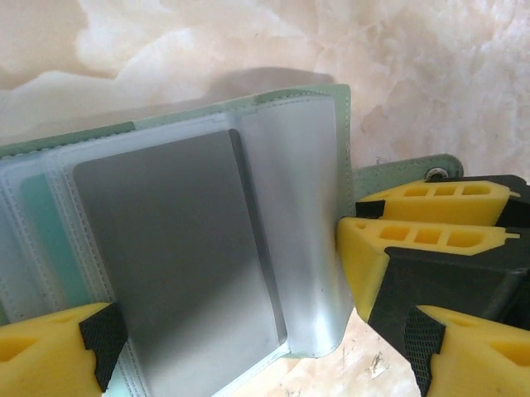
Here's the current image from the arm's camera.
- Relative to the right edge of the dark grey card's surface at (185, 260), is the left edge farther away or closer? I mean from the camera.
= closer
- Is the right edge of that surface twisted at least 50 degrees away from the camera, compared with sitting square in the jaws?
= no
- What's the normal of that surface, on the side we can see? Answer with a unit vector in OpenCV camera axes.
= (0.61, 0.06, -0.79)
